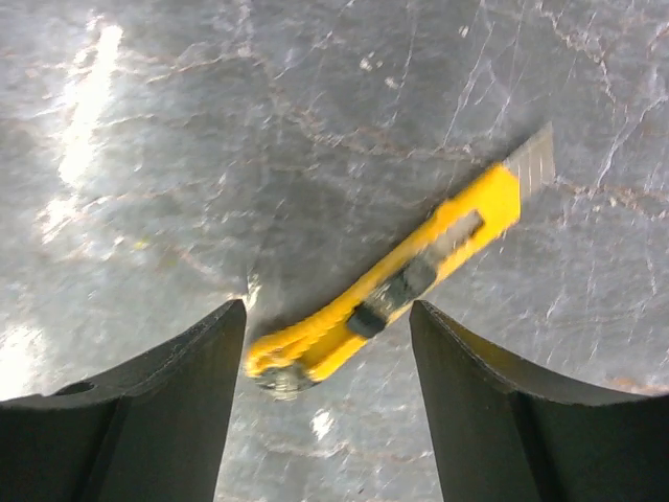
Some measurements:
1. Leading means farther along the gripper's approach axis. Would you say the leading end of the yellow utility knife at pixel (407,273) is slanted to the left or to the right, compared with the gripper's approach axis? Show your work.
Ends: right (564,140); left (262,395)
Axis, left to right (right, down, forward): [0.75, -0.65, -0.08]
Fingers: [-0.01, -0.76, 0.65]
Result: right
